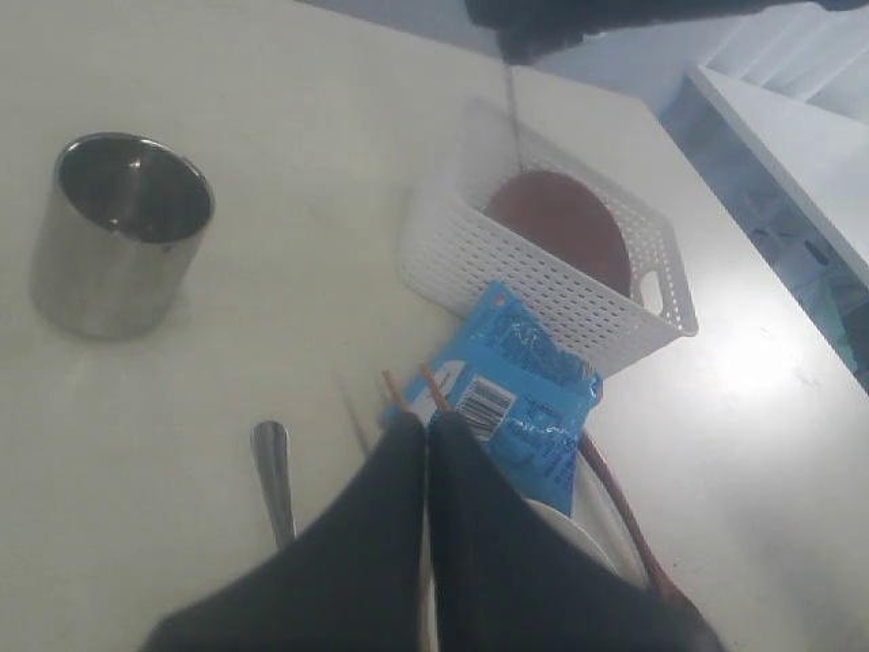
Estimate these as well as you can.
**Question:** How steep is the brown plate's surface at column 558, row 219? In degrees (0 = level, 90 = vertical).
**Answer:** 24°.

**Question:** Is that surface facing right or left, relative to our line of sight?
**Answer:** Right.

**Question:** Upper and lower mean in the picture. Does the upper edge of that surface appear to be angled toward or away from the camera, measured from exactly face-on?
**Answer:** Away.

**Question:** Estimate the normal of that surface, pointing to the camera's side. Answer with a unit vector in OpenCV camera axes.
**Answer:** x=0.35, y=-0.27, z=-0.90

